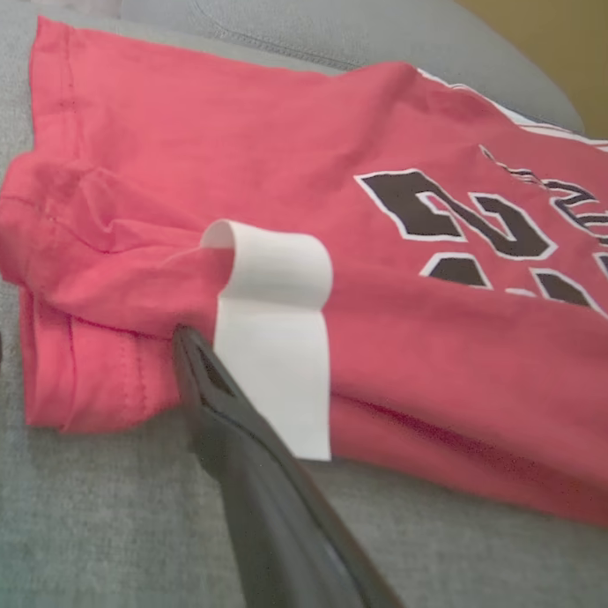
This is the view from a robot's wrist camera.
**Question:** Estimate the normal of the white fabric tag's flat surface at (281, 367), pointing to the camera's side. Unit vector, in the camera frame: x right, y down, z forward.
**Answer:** [0.43, -0.26, -0.86]

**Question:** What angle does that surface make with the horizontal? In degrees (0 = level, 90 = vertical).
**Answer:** 22 degrees.

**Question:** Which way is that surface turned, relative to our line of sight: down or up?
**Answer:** Up.

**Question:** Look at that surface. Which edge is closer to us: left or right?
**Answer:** Left.

